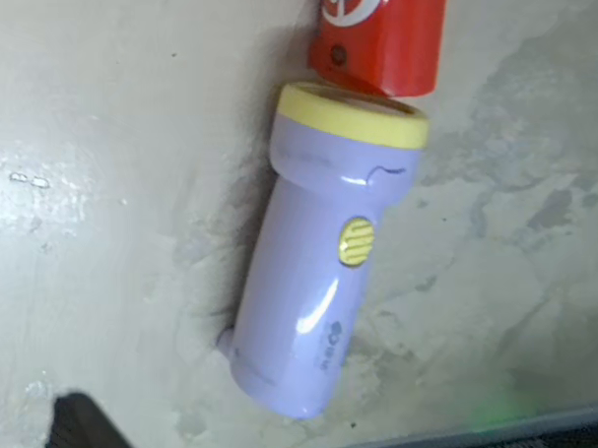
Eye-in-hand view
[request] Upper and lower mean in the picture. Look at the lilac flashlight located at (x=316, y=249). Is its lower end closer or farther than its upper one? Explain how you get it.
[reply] Ends: lower (x=271, y=409); upper (x=360, y=93)
Axis, upper to lower (right, down, forward): x=-0.28, y=0.92, z=0.29
Result: farther
